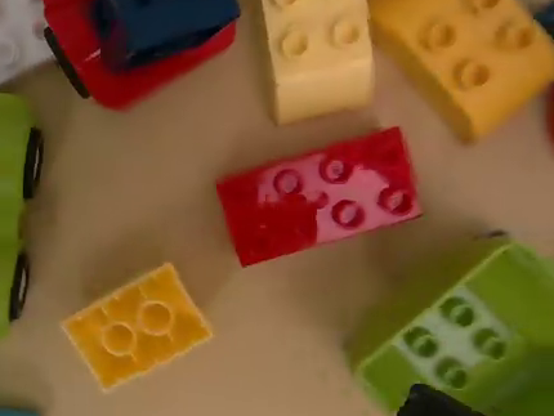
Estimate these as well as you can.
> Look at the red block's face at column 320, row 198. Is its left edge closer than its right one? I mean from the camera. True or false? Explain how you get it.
Normal (right, down, forward): (0.10, 0.07, -0.99)
Result: True.
